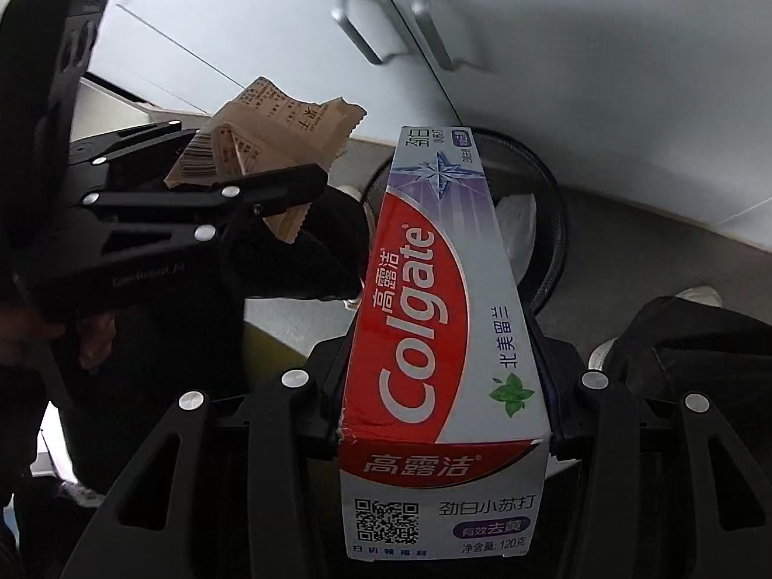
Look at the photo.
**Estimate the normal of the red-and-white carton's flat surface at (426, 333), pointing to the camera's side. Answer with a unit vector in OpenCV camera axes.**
[0.01, -0.70, -0.71]

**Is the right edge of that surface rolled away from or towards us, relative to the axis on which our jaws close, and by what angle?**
away by 6°

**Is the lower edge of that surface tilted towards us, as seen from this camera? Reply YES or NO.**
YES

